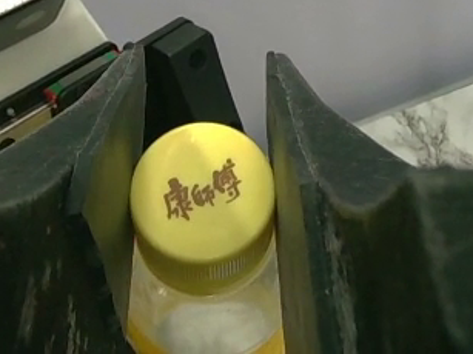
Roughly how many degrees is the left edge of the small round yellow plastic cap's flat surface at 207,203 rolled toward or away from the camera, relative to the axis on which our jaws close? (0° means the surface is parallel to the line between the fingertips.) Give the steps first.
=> Normal (right, down, forward): [-0.02, -0.35, -0.94]
Line between the fingertips: [1.00, -0.01, -0.01]
Result: 0°
